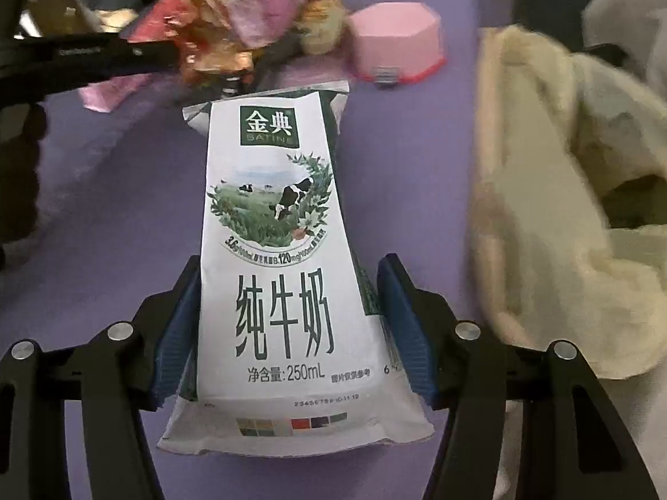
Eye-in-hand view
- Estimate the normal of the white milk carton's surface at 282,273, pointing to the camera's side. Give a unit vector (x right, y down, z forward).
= [0.10, -0.47, -0.88]
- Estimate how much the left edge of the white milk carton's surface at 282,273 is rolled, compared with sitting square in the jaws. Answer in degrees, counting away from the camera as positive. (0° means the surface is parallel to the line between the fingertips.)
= 0
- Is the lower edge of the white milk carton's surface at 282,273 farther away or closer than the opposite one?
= Closer
